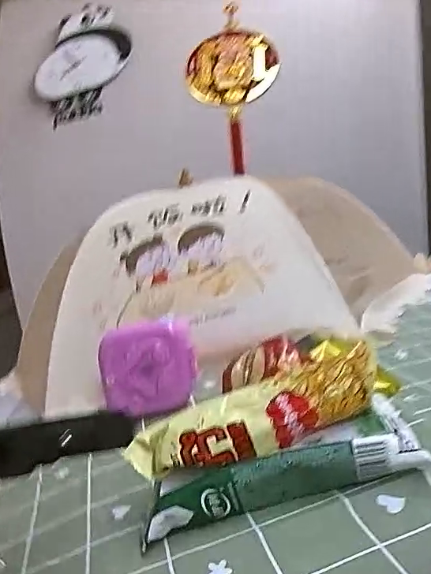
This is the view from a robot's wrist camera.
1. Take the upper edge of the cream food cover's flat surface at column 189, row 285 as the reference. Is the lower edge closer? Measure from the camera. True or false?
True.
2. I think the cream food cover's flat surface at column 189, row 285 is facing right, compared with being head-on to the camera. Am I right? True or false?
False.
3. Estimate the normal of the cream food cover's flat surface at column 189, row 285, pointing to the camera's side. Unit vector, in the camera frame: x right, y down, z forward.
x=-0.14, y=-0.43, z=-0.89
